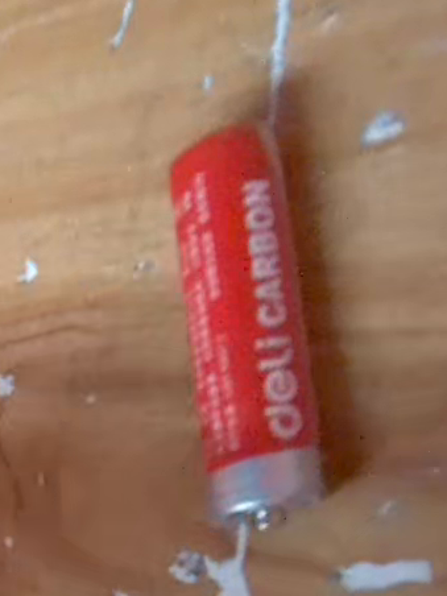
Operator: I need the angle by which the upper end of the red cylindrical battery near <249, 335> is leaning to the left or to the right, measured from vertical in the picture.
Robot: 7 deg to the left.
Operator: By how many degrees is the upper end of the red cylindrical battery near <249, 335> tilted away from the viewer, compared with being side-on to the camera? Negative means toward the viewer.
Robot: 18
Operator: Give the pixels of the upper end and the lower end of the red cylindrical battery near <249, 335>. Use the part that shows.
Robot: <223, 131> and <273, 524>
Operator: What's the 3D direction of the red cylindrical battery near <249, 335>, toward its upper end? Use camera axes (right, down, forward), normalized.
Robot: (-0.20, -0.92, 0.33)
